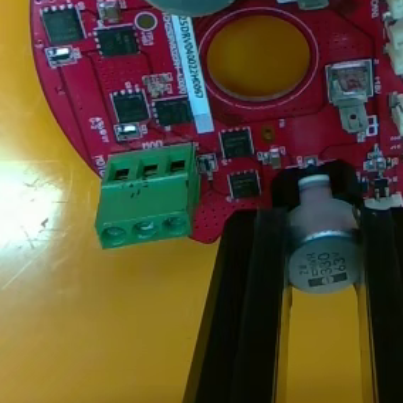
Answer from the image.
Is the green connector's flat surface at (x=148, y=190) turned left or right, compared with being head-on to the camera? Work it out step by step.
Normal (right, down, forward): x=-0.12, y=-0.64, z=-0.76
Result: Left

